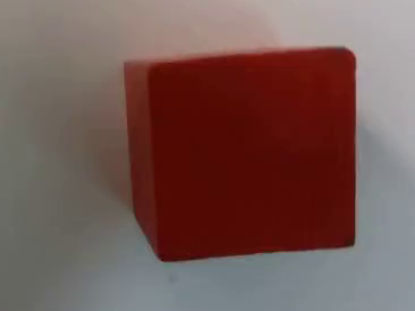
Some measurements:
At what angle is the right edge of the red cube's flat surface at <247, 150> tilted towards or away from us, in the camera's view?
15° away.
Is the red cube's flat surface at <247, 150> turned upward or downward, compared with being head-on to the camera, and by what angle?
7° down.
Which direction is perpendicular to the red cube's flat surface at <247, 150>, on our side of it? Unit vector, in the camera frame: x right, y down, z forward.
x=0.20, y=0.13, z=-0.97
